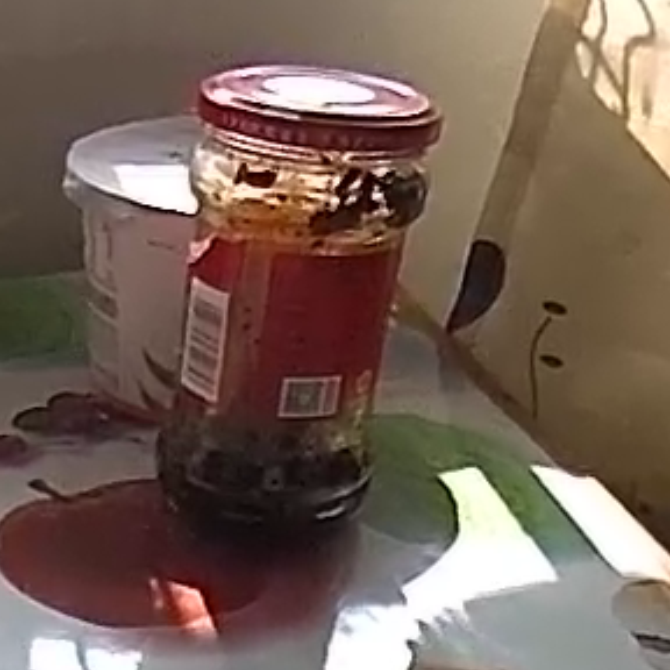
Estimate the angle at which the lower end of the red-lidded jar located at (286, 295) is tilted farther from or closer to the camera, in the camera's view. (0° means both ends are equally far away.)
22 degrees farther from the camera.

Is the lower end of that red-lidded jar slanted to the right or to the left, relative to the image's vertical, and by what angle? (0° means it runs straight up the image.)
9 degrees to the left.

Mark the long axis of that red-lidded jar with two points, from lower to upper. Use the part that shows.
(255, 527) and (324, 66)

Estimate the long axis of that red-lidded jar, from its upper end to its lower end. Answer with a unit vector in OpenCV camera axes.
[-0.13, 0.92, 0.38]

